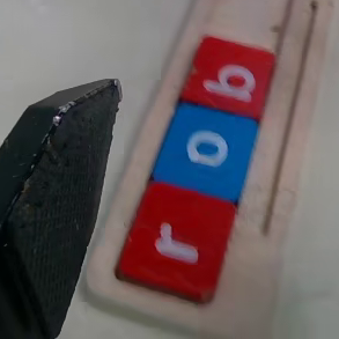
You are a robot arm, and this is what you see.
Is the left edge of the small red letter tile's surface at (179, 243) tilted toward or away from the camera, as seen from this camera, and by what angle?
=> away by 2 degrees
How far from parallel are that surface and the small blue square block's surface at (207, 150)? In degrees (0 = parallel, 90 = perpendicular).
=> 1 degree
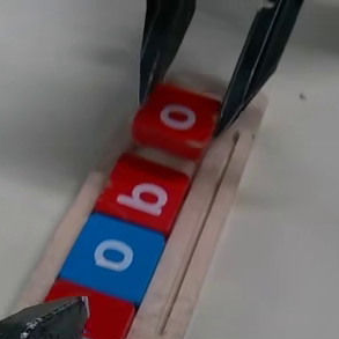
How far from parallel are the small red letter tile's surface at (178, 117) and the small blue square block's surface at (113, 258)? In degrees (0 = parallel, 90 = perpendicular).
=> 5 degrees
